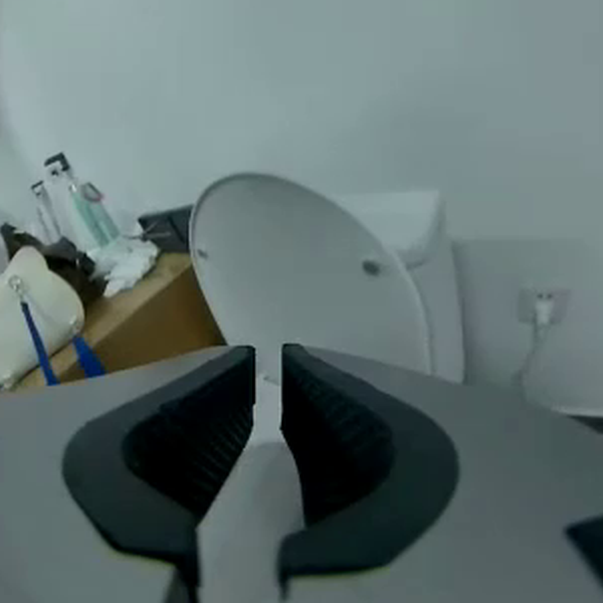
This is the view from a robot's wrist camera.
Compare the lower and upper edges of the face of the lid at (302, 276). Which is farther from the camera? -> Lower.
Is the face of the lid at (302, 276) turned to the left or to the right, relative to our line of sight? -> Left.
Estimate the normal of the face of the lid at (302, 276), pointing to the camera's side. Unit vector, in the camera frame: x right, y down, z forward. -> [-0.56, 0.58, -0.58]
